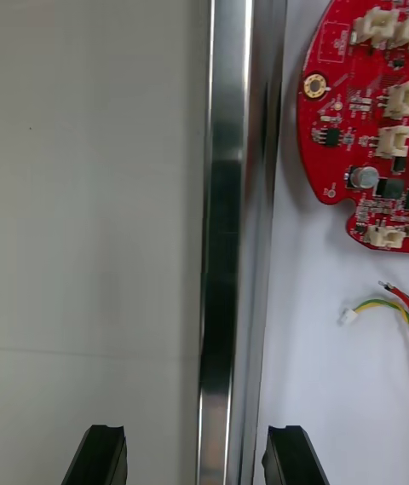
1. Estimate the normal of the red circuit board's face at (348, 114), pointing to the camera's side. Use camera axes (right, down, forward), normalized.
(-0.03, 0.22, -0.98)
